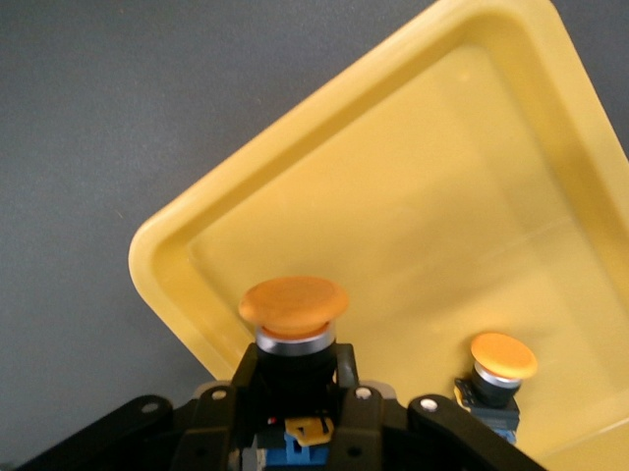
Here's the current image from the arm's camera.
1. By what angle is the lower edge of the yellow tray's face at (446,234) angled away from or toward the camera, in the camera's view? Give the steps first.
Normal (right, down, forward): (-0.06, 0.31, -0.95)
Result: away from the camera by 18°
